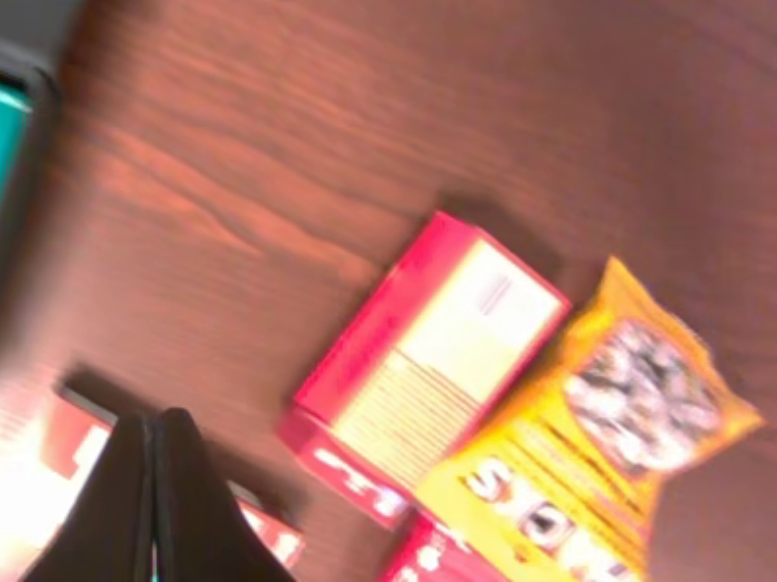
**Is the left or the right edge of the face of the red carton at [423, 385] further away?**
the right edge

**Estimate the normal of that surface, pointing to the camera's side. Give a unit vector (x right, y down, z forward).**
(0.36, 0.20, -0.91)

